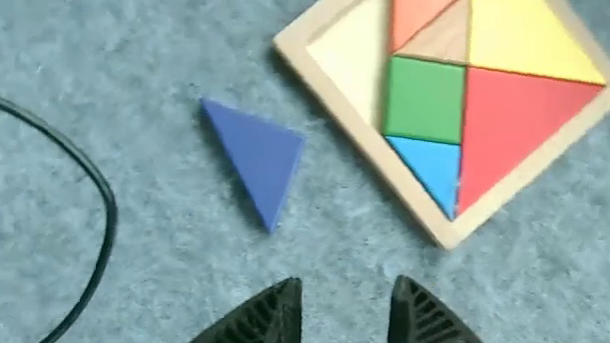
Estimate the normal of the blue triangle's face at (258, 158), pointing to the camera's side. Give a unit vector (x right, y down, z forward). (0.06, -0.07, -1.00)
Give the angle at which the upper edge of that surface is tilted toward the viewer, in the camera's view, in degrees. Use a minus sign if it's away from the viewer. -5
